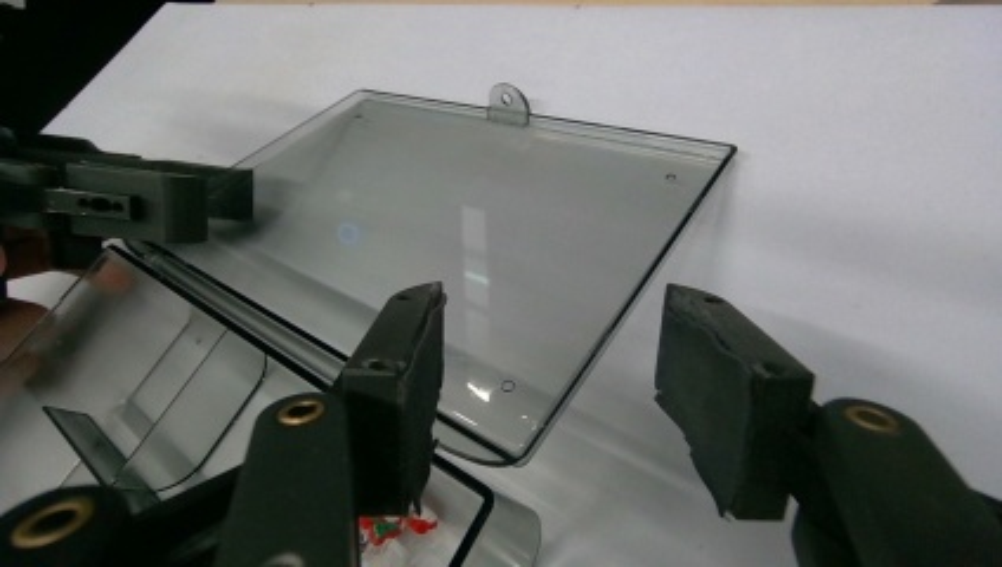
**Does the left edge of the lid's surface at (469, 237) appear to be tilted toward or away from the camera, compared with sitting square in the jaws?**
Away

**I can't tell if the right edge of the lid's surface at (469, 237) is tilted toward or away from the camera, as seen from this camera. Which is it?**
Toward

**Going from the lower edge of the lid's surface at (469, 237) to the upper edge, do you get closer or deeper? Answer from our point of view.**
Deeper

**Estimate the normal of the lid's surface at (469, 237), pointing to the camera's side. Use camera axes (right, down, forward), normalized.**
(-0.35, -0.49, -0.80)

